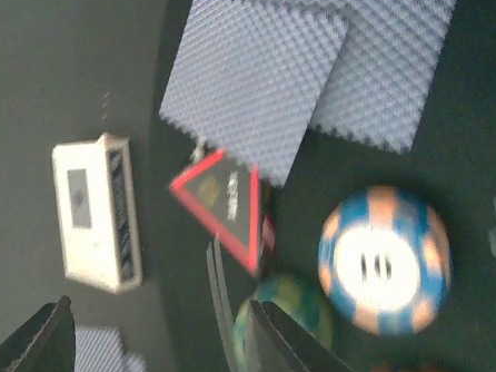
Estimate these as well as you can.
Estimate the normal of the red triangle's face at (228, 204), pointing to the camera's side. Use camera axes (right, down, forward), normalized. (-0.62, 0.11, -0.78)
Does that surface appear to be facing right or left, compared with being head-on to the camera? Left
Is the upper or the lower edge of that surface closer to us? Upper
